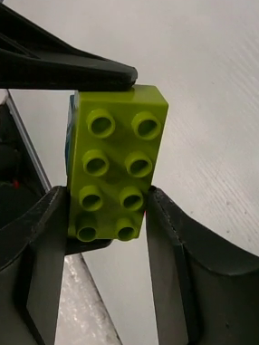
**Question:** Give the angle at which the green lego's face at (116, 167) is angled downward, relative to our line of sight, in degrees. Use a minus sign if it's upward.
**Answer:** 29

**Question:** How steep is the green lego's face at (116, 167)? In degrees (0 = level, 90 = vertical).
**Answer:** 55°

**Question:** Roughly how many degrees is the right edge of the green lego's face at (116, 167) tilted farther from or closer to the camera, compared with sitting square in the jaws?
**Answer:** Farther by 6°

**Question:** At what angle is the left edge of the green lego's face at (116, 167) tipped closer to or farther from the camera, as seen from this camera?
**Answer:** Closer by 8°

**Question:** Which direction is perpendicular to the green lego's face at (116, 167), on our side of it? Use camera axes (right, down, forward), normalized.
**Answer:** [0.15, 0.49, -0.86]

